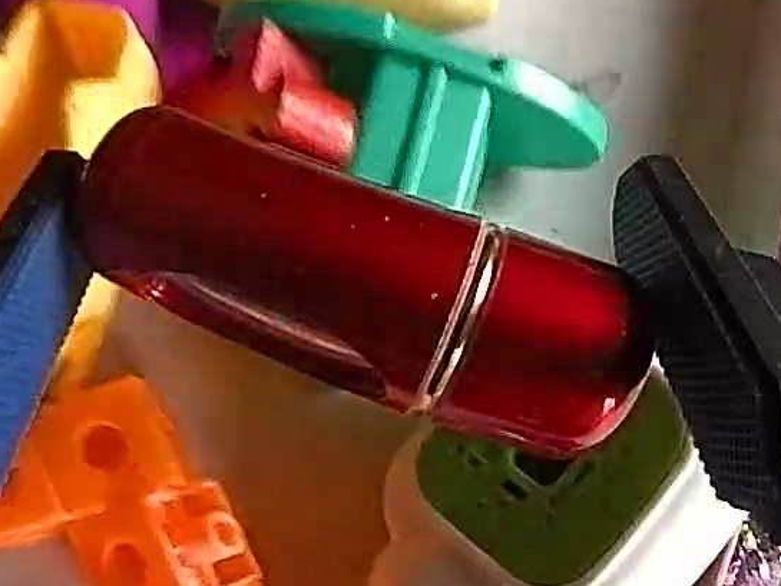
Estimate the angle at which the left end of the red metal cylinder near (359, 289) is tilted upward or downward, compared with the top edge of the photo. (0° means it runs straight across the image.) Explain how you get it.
Ends: left (85, 167); right (642, 386)
Result: upward by 22°
